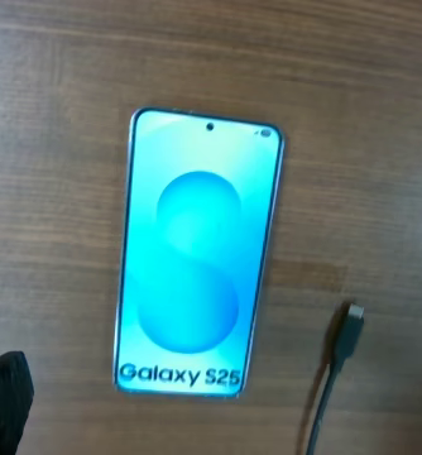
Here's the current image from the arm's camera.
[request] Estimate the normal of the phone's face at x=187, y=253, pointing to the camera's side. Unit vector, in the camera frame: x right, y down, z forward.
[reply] (0.05, 0.23, -0.97)
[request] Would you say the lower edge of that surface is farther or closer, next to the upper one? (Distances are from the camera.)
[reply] Farther.
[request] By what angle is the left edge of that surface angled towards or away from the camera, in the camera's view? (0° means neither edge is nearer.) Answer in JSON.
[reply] {"direction": "none", "degrees": 0}
